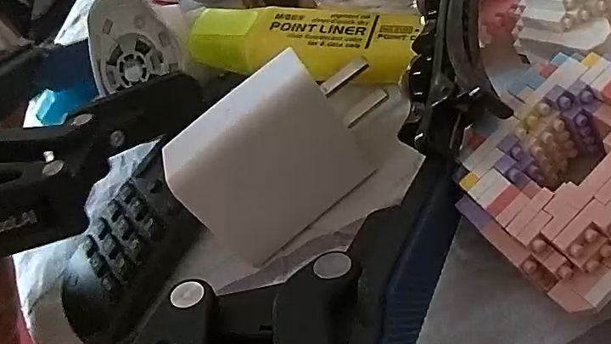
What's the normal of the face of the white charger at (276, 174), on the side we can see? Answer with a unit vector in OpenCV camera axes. [0.19, 0.47, -0.86]
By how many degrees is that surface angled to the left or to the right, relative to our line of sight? 9° to the right
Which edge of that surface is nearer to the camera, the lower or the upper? the upper edge
